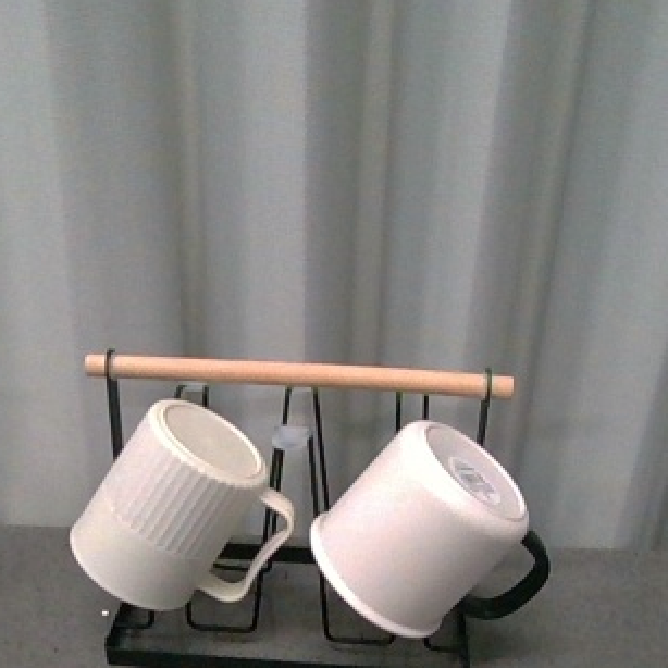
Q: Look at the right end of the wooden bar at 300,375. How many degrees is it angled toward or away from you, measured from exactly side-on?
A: 6° toward me
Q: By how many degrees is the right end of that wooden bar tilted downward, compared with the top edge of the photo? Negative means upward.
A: 3
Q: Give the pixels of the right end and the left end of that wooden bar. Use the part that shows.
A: 514,386 and 85,364
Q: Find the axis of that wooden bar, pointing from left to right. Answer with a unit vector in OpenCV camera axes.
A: [1.00, 0.05, -0.07]
